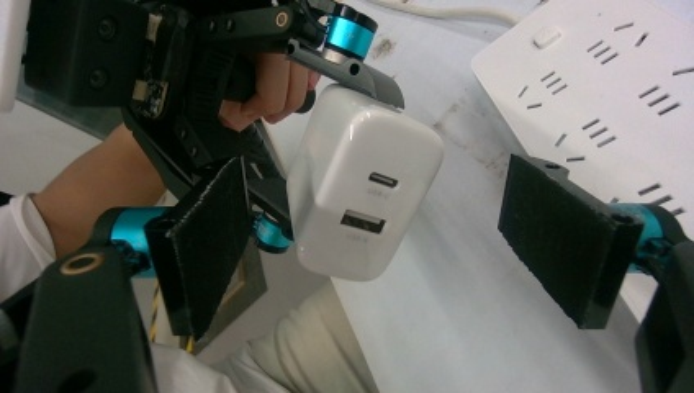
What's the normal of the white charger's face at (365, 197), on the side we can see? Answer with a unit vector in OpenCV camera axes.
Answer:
(0.04, 0.39, -0.92)
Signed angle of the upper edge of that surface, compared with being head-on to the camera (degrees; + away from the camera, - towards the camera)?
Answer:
-23
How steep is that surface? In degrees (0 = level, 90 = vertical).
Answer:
66°
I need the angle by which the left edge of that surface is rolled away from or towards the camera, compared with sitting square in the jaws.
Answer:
2° towards
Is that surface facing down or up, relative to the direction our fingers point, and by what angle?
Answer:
5° down
